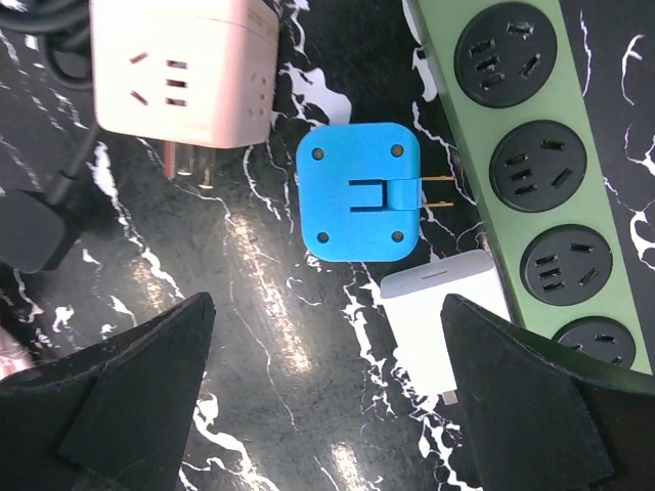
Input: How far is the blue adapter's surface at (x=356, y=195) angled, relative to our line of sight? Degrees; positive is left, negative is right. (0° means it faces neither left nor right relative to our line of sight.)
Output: 4
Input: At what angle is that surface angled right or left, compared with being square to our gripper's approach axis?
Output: 9 deg left
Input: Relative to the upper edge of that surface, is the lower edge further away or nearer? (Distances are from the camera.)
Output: further away
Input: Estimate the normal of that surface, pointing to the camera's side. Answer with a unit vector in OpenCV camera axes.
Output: (-0.14, 0.29, -0.95)
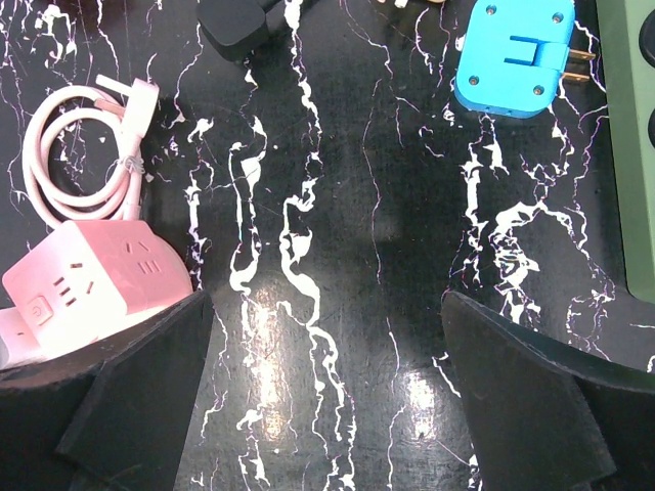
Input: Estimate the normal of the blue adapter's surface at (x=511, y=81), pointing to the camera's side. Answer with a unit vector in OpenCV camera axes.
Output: (-0.20, 0.05, -0.98)
